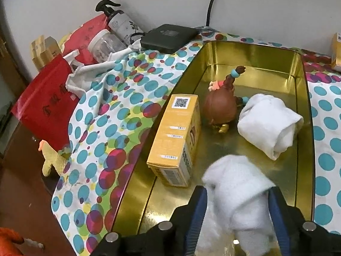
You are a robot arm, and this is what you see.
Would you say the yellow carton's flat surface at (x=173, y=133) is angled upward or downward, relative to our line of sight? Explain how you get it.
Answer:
Normal (right, down, forward): (-0.22, -0.59, -0.78)
Result: Up
